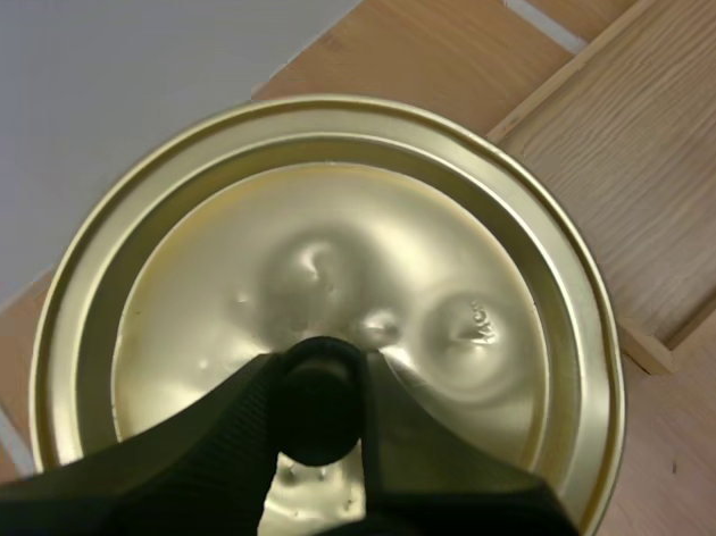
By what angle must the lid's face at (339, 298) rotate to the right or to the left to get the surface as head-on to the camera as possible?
Turn it 7° to the right.
